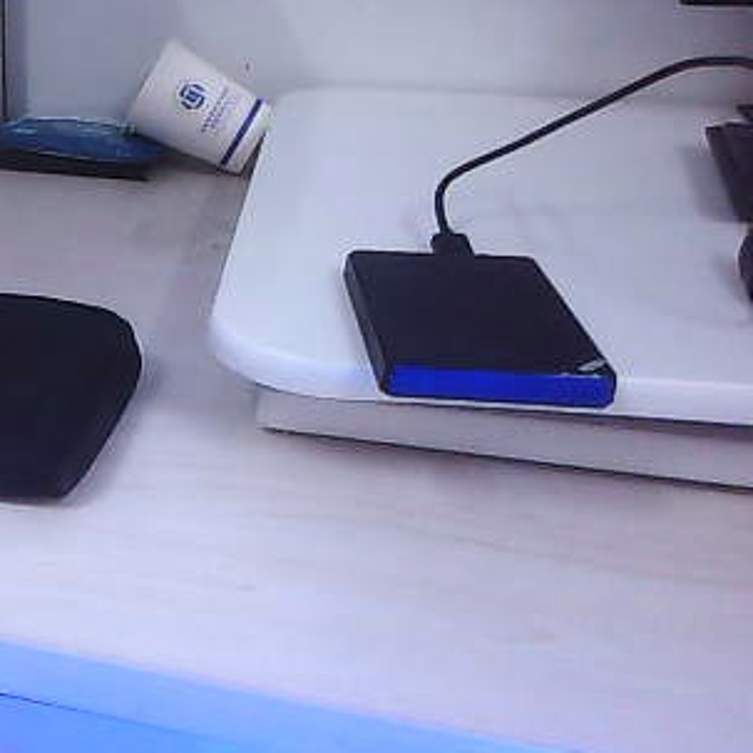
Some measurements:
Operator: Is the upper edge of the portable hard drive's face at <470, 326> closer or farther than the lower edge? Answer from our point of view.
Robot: farther
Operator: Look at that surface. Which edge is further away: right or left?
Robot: right
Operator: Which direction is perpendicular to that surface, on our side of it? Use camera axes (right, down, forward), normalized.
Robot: (0.12, -0.89, -0.45)
